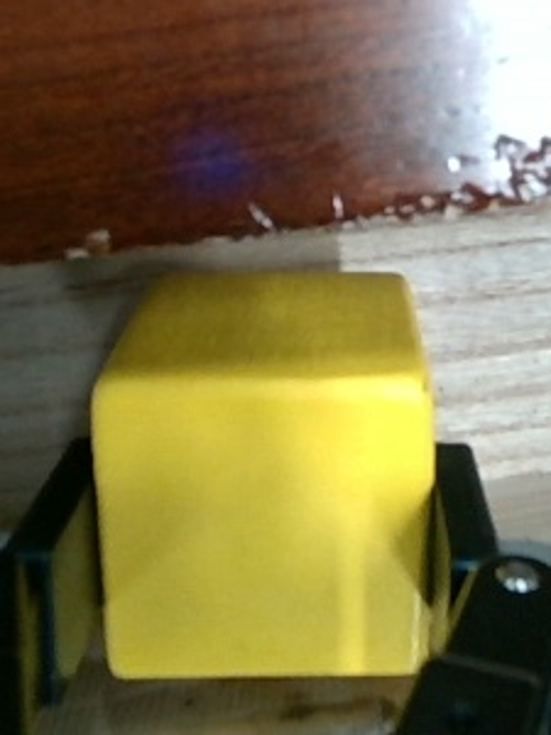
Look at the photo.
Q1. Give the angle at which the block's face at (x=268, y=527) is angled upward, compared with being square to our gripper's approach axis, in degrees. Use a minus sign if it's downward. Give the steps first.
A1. Normal (right, down, forward): x=-0.06, y=0.32, z=-0.94
Fingers: x=0.05, y=-0.33, z=0.94
Result: 1

